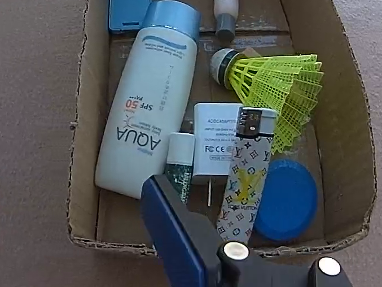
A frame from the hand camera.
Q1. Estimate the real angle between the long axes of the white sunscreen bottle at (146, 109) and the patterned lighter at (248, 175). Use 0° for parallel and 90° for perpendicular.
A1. 27°

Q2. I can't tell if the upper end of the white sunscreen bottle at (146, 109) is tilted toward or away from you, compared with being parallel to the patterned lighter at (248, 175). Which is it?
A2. away from me

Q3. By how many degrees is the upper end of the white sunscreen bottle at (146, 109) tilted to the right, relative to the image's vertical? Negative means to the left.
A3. 19

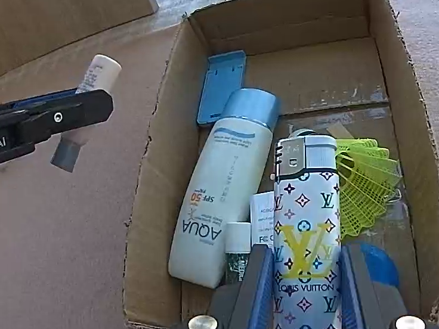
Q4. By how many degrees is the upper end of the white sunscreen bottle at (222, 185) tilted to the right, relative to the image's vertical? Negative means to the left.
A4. 23

